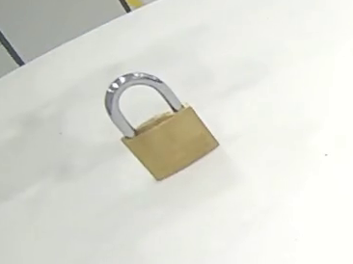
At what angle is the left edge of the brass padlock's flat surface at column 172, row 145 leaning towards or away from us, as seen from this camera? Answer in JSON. {"direction": "towards", "degrees": 7}
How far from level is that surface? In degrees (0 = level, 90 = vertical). 84 degrees.
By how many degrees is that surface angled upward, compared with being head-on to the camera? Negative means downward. -22
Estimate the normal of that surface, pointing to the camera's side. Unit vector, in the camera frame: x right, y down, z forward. (0.12, 0.36, -0.93)
